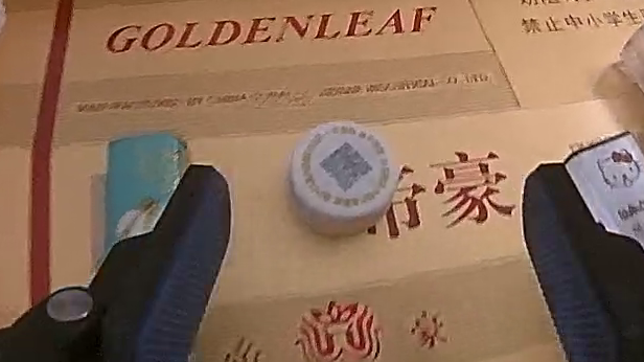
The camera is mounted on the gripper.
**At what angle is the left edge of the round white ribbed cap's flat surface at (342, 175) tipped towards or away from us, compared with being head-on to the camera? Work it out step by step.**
Normal (right, down, forward): x=0.09, y=-0.36, z=-0.93
Result: towards us by 7°

